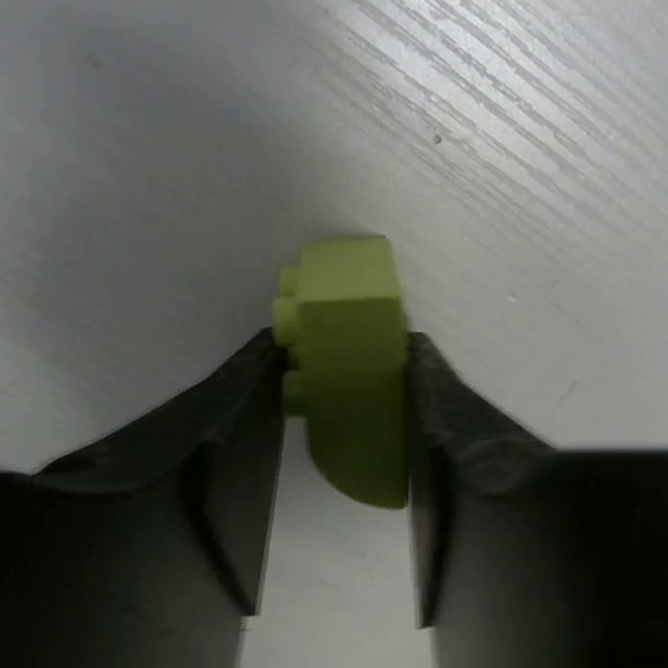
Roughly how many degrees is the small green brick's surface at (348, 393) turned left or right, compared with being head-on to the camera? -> Left by 3 degrees
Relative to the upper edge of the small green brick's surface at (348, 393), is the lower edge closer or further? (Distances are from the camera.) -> Further
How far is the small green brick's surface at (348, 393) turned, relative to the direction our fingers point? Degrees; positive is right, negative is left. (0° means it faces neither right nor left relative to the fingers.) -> -1
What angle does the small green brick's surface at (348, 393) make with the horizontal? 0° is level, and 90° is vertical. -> 8 degrees
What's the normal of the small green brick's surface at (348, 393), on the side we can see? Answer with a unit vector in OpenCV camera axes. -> (-0.07, 0.42, -0.90)
